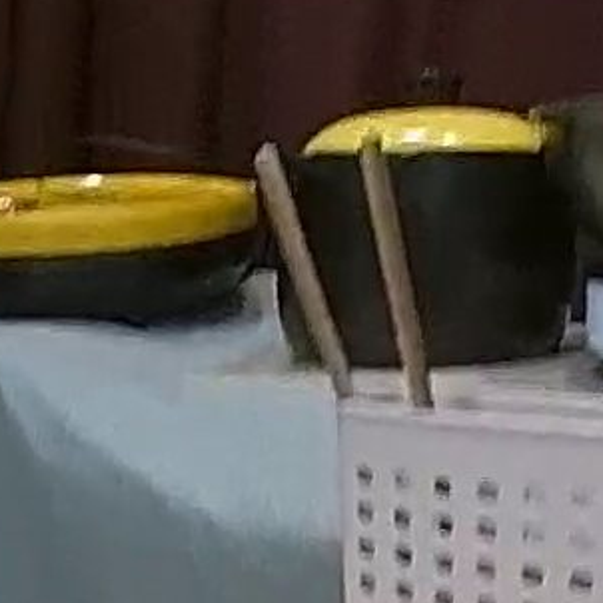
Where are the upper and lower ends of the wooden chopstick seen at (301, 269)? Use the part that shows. (259, 145) and (345, 392)
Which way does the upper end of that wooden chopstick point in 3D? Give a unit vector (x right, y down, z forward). [-0.36, -0.92, -0.15]
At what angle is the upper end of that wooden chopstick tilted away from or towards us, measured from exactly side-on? 7 degrees towards.
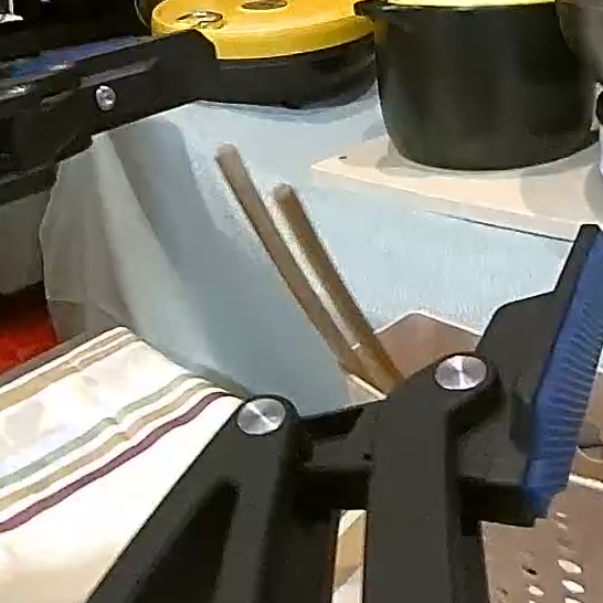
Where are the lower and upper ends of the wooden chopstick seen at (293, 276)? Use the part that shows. (378, 399) and (221, 146)
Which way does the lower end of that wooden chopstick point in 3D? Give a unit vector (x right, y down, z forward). [0.50, 0.75, 0.43]
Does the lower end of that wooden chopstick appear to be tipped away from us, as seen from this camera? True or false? True.
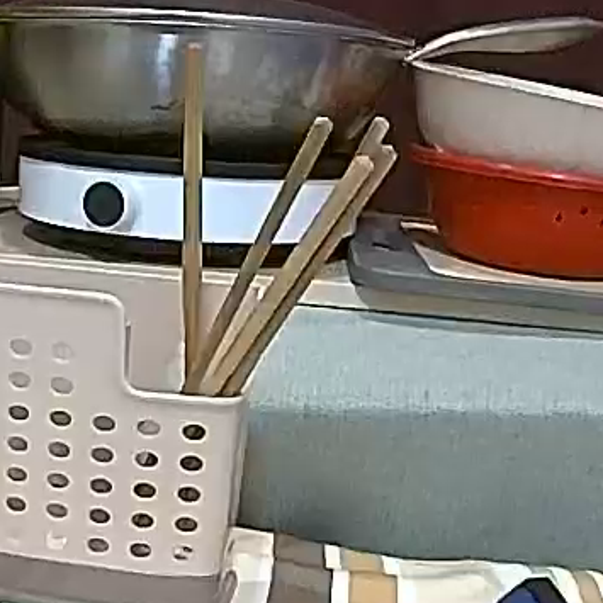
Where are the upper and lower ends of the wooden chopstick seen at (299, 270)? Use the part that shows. (386, 144) and (210, 395)
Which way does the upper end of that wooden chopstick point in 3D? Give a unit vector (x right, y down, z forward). [0.48, -0.66, -0.58]
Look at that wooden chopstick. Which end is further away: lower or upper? Lower.
